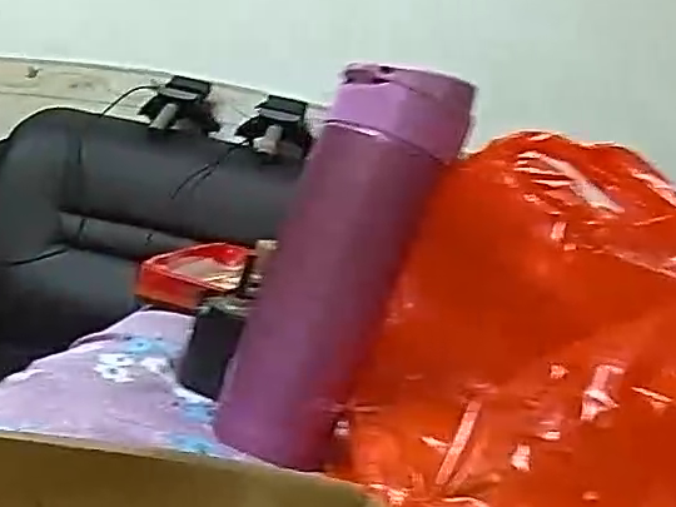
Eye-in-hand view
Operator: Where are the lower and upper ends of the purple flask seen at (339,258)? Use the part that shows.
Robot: (260,458) and (421,63)
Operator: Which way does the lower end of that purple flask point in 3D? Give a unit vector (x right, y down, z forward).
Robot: (-0.36, 0.93, -0.01)
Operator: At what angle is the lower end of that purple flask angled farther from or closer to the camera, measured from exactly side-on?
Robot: closer by 1°
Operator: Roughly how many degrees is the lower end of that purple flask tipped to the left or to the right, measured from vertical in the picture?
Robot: left by 22°
